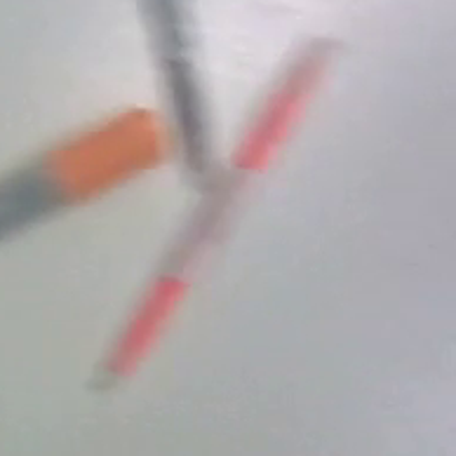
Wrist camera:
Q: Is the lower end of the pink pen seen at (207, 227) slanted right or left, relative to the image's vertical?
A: Left.
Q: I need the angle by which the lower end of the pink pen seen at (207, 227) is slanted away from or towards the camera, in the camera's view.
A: 2° towards the camera.
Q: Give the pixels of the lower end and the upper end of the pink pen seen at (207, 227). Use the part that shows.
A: (105, 388) and (326, 39)
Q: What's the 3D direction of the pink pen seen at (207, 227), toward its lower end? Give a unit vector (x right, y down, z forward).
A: (-0.48, 0.88, -0.05)
